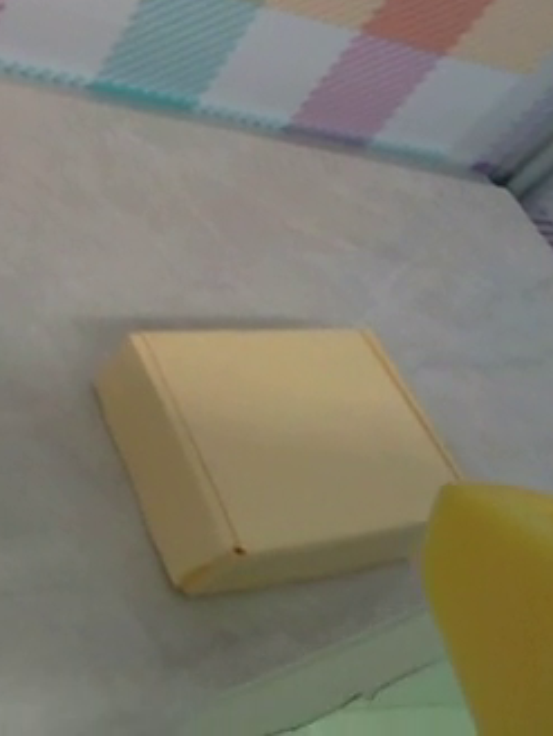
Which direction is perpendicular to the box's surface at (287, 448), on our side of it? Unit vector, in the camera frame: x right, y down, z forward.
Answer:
(0.57, -0.55, -0.61)
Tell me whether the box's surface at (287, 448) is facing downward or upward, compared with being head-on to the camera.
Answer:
upward
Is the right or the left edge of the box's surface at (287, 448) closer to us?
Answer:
the left edge
